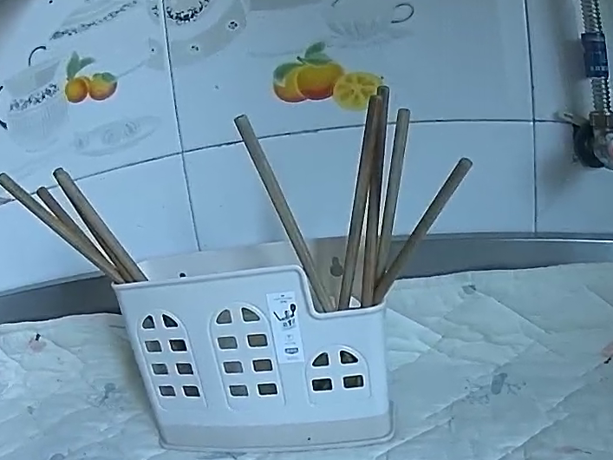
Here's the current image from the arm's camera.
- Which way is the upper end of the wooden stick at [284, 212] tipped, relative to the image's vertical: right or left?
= left
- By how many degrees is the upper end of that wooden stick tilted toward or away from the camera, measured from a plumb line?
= 9° toward the camera
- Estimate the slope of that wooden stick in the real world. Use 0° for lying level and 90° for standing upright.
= 73°
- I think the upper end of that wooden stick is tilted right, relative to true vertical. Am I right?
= nope
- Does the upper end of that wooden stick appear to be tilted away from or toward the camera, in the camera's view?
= toward the camera
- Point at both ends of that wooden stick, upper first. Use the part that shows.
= [240, 115] and [328, 311]
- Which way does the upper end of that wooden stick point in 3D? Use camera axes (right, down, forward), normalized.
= (-0.37, -0.86, -0.36)
